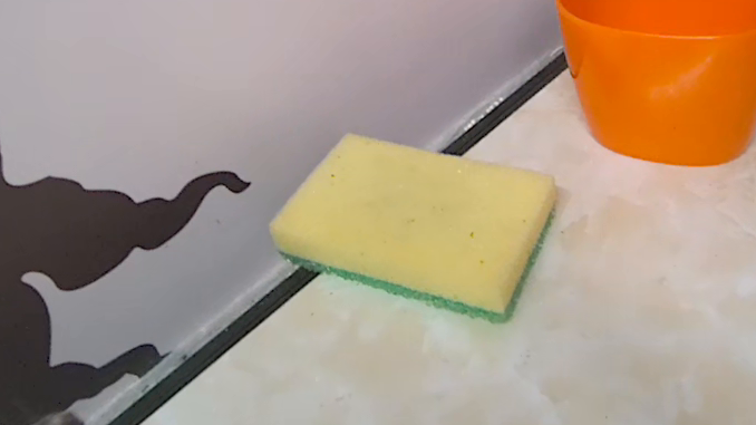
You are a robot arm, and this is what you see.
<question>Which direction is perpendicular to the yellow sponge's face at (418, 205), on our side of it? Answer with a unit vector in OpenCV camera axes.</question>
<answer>x=-0.18, y=-0.72, z=-0.67</answer>
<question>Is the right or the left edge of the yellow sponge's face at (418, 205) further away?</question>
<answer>The left edge.</answer>
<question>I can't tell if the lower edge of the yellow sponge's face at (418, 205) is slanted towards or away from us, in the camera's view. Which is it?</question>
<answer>Towards us.</answer>
